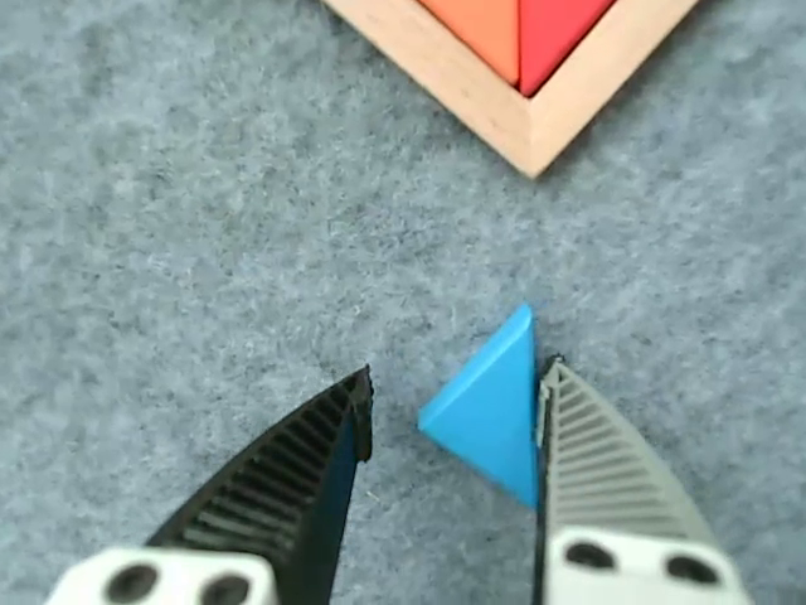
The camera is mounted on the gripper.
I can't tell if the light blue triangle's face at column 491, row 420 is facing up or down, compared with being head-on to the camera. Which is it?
down
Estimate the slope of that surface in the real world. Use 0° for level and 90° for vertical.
4°
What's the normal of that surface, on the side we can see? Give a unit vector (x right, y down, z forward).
[-0.13, 0.32, -0.94]
